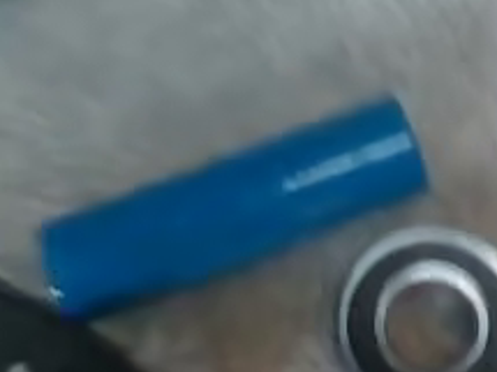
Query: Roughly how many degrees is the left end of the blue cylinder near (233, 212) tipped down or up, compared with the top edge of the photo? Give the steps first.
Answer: Ends: left (48, 284); right (416, 140)
Result: down by 21 deg
